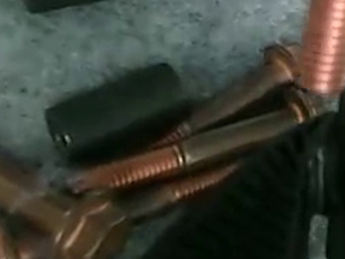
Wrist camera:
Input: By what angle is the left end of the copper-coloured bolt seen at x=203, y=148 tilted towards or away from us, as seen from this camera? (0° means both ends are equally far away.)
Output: towards by 18 degrees
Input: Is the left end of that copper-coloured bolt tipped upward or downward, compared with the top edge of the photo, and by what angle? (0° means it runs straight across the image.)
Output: down by 19 degrees
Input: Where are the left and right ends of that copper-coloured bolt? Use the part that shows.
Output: x=70, y=193 and x=319, y=109
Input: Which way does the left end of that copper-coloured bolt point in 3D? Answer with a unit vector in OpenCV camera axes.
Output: x=-0.92, y=0.27, z=-0.27
